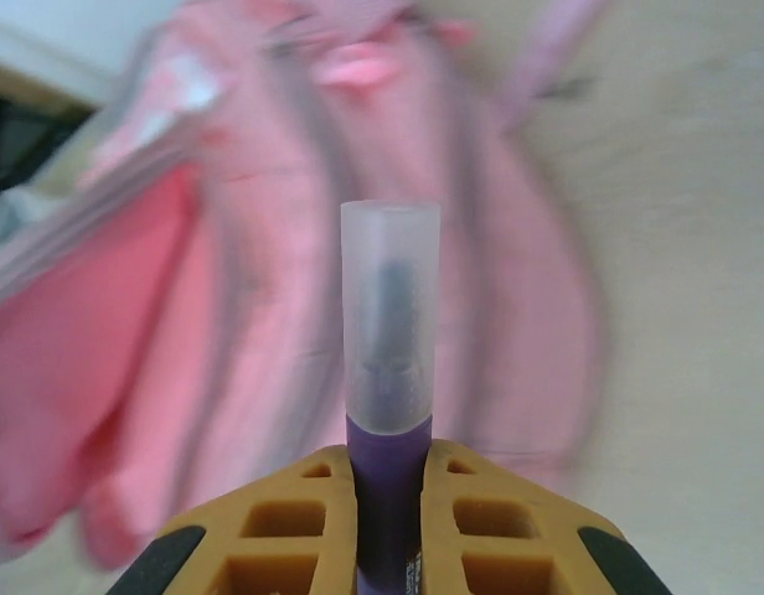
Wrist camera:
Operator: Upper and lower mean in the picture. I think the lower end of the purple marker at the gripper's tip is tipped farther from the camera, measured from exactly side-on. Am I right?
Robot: yep
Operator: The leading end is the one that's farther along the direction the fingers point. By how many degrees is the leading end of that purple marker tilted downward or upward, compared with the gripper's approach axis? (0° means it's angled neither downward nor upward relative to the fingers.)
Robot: up by 73°
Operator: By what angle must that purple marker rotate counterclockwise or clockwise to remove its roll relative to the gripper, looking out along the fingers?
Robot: turn it CW by 1°
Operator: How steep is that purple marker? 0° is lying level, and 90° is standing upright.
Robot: 16°
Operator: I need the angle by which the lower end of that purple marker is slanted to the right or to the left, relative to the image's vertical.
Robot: right by 1°
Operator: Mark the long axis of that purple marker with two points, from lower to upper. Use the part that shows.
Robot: (x=391, y=594) and (x=385, y=201)
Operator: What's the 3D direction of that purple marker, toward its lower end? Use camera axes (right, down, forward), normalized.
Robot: [0.02, 0.98, 0.18]
